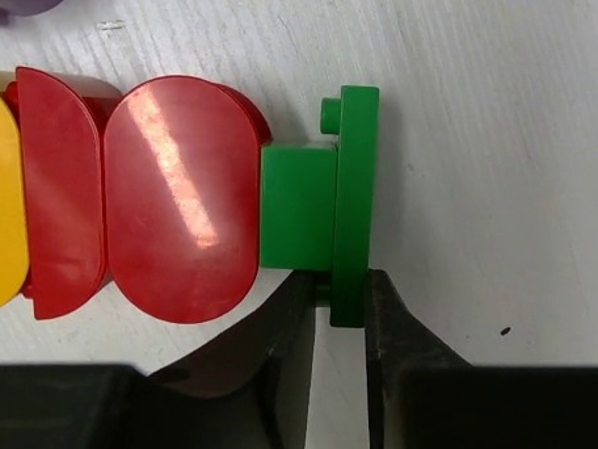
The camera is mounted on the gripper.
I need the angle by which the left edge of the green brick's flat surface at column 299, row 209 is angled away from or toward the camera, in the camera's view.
Toward the camera by 2°
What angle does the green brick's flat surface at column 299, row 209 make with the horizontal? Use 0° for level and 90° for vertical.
3°
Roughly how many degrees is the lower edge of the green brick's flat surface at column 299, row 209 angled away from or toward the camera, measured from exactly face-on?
Away from the camera by 10°
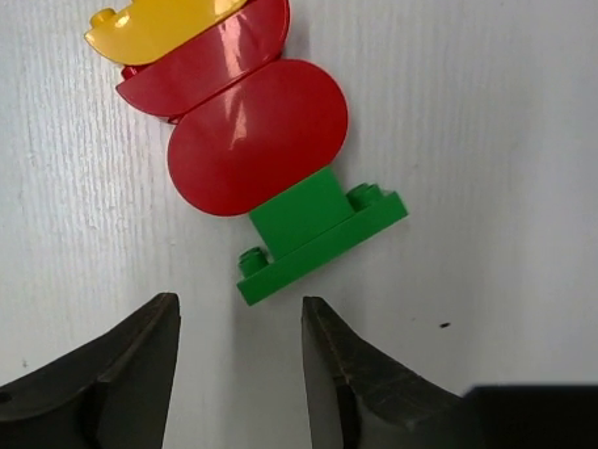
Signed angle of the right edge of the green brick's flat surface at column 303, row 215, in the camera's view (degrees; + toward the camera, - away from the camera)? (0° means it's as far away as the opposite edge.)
-6
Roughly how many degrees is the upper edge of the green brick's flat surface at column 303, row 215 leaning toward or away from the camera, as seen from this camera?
Toward the camera by 5°
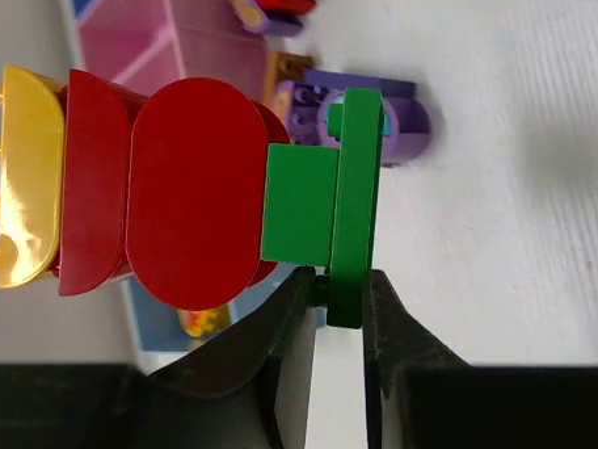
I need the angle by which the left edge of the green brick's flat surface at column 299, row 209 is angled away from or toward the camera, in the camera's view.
Away from the camera by 6°
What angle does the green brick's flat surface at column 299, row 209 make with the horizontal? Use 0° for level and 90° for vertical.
43°
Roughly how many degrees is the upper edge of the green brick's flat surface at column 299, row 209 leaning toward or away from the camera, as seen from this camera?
Toward the camera by 1°
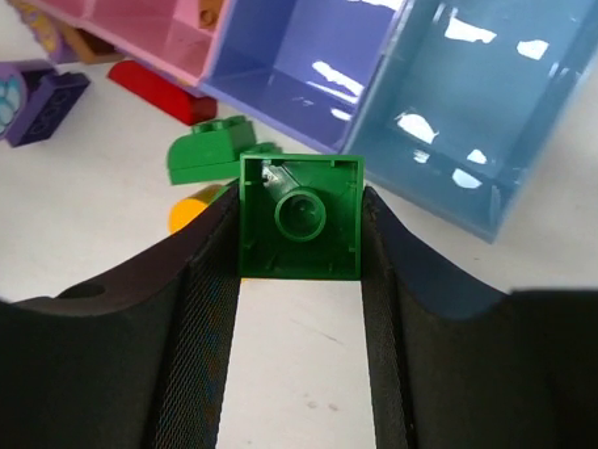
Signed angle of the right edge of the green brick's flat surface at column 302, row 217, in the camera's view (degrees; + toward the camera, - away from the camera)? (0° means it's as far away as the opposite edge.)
7
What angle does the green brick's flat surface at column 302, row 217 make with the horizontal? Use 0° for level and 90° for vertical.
22°
